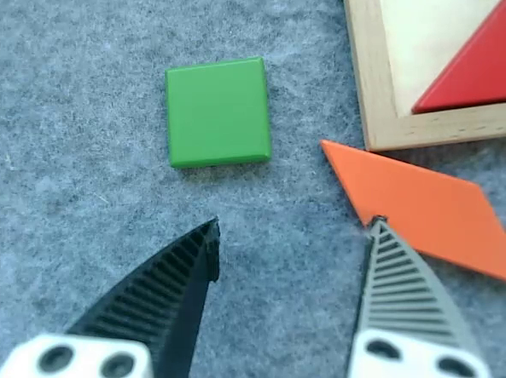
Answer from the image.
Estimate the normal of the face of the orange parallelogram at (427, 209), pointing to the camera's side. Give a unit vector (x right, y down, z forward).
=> (-0.11, -0.01, -0.99)
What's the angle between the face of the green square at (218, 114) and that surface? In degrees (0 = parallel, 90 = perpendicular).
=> 2 deg.
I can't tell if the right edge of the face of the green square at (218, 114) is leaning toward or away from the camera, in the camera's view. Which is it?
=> Toward.
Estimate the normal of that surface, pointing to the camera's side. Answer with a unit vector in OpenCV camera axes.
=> (-0.11, -0.05, -0.99)
